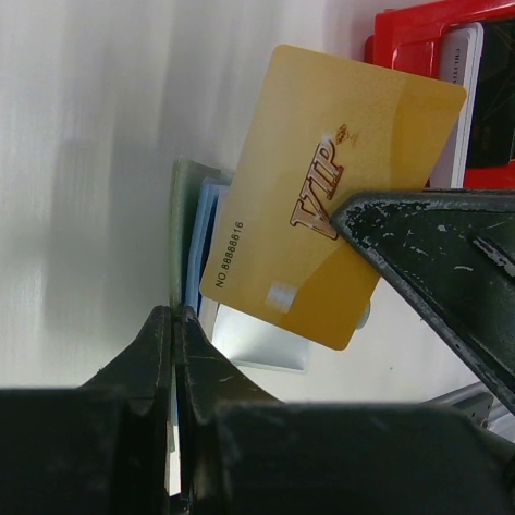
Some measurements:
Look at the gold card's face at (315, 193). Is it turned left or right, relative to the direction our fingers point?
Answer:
Left.
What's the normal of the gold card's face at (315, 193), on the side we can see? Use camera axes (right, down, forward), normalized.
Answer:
(-0.04, 0.18, -0.98)
